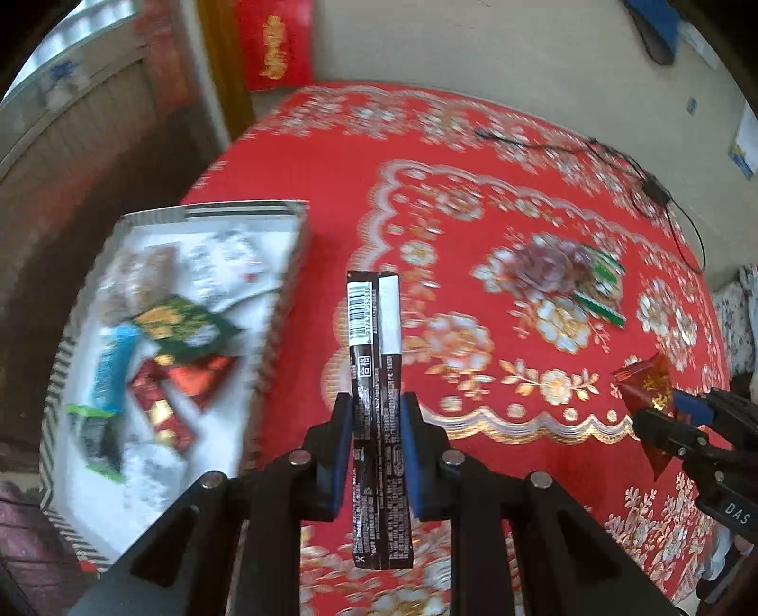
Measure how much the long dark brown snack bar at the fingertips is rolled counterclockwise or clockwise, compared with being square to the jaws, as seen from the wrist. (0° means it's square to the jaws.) 2 degrees counterclockwise
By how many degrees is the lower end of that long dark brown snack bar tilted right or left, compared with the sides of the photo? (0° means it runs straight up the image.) 1 degree right
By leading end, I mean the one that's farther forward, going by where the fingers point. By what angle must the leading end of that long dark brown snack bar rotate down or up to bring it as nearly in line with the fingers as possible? turn it 55 degrees down
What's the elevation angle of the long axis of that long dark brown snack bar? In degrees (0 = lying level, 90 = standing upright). 5 degrees
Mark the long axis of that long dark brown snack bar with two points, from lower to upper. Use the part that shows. [380, 570] and [373, 270]
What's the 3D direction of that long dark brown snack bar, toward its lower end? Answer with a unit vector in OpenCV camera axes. x=0.03, y=0.92, z=-0.39
